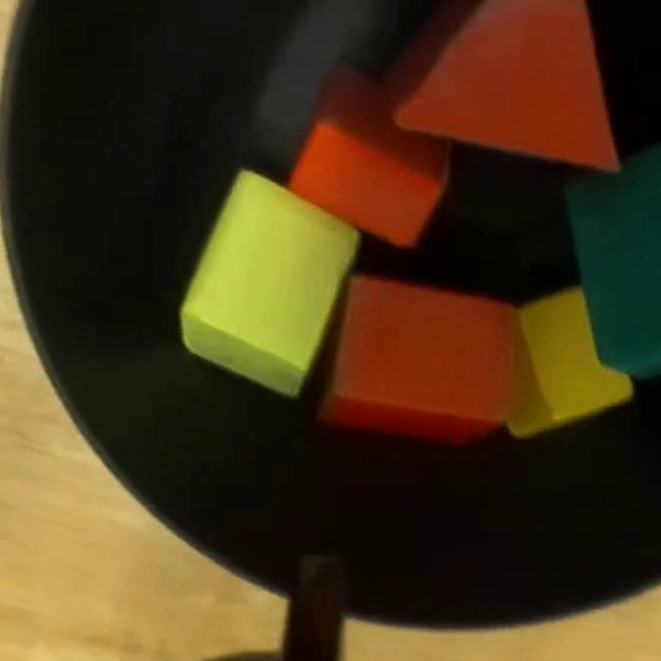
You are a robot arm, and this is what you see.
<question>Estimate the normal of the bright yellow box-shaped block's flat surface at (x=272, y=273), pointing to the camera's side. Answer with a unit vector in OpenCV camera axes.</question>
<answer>(0.23, -0.11, -0.97)</answer>
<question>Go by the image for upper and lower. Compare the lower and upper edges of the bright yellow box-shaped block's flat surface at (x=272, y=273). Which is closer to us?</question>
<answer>lower</answer>
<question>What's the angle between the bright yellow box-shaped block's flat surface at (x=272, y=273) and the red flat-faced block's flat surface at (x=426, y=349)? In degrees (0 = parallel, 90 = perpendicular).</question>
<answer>9 degrees</answer>
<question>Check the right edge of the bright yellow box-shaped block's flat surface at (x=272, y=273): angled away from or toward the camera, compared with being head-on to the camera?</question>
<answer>away</answer>
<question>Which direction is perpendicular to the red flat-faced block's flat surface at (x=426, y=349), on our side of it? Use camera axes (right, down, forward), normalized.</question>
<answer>(0.11, -0.20, -0.97)</answer>
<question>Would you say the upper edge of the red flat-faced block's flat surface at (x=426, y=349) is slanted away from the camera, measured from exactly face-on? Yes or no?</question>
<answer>yes</answer>
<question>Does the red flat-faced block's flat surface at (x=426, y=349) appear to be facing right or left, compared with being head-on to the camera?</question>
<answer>right</answer>
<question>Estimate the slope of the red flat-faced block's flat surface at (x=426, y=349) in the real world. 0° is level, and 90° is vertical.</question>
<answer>32 degrees</answer>
